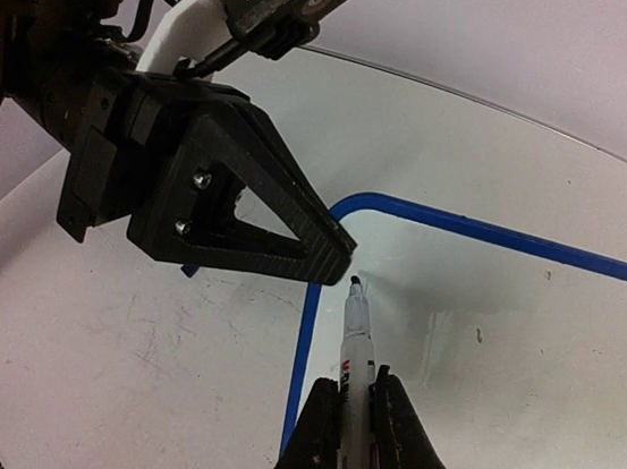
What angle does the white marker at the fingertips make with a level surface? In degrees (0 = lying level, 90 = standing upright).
26°.
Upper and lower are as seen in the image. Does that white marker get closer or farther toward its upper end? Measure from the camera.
Farther.
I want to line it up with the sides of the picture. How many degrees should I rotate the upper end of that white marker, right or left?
0°.
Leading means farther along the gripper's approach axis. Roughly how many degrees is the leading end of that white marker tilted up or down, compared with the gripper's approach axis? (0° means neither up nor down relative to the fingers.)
Down by 6°.
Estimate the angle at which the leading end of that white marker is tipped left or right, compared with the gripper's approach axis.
Right by 1°.
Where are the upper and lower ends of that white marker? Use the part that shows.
(356, 277) and (355, 468)
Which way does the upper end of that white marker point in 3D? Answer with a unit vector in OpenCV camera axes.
x=0.10, y=-0.43, z=0.90
